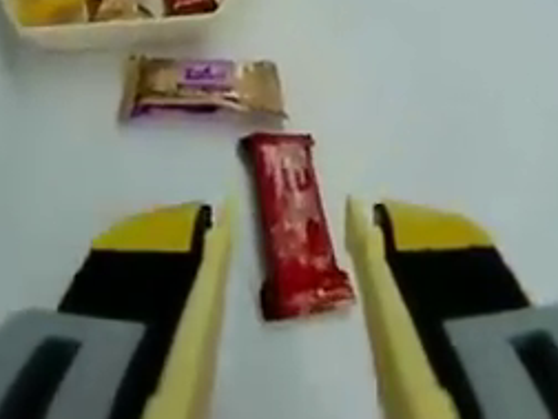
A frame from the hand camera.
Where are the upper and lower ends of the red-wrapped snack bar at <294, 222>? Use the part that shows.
<278, 129> and <312, 313>

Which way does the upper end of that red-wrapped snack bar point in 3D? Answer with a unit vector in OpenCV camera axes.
[-0.14, -0.90, 0.40]

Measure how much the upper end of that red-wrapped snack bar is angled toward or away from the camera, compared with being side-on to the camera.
Away from the camera by 23°

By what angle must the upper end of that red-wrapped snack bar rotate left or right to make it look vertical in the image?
Turn it right by 11°

